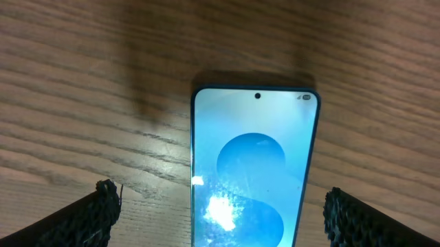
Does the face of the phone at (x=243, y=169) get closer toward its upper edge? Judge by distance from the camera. yes
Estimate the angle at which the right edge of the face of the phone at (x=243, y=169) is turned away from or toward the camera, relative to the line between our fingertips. away by 2 degrees
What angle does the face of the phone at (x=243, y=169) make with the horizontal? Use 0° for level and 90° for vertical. 2 degrees
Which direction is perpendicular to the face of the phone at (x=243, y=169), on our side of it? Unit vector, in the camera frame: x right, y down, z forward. x=0.02, y=0.32, z=-0.95
